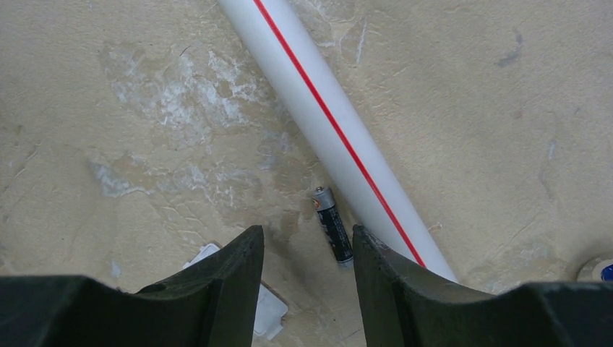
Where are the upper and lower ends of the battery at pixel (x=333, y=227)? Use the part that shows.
(x=318, y=187) and (x=348, y=268)
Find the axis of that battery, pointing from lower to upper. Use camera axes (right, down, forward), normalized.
x=-0.35, y=-0.93, z=-0.14
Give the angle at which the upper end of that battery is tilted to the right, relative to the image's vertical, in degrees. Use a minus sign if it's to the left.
-20
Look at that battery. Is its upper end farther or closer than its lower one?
Closer.
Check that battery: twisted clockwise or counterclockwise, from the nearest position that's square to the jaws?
CCW.
